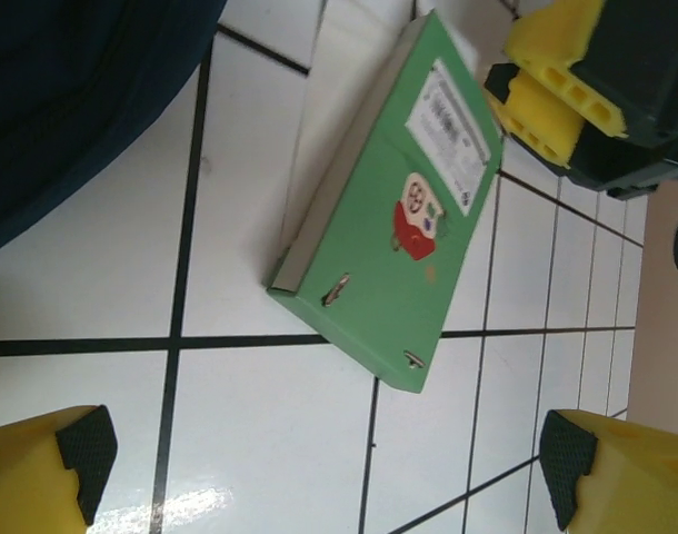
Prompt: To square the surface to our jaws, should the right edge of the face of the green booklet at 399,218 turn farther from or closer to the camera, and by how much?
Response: turn it closer to the camera by 43°

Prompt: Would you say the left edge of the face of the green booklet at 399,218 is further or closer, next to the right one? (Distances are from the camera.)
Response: closer

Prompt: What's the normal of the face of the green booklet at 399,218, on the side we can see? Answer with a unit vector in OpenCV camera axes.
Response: x=0.71, y=0.04, z=-0.70

